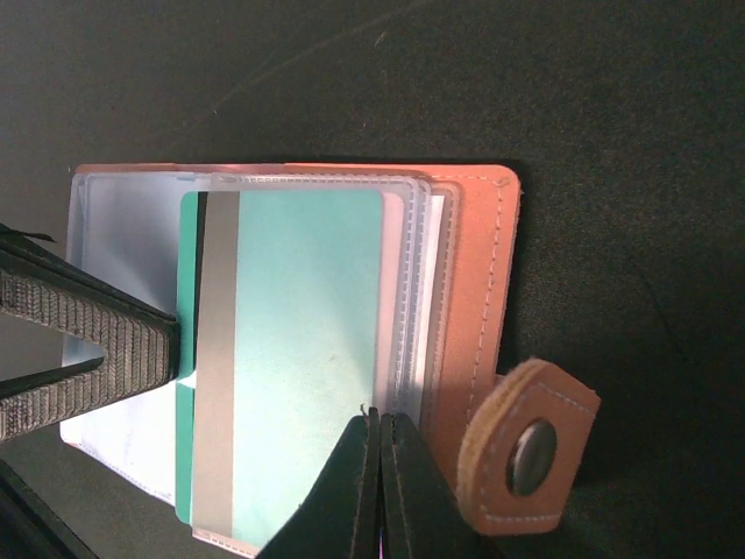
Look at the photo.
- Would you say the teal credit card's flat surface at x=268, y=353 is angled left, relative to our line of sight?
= Yes.
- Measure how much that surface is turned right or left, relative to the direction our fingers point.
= 25° left.
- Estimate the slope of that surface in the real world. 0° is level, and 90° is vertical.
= 8°.
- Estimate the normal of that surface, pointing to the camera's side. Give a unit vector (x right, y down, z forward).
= x=-0.40, y=0.02, z=-0.91
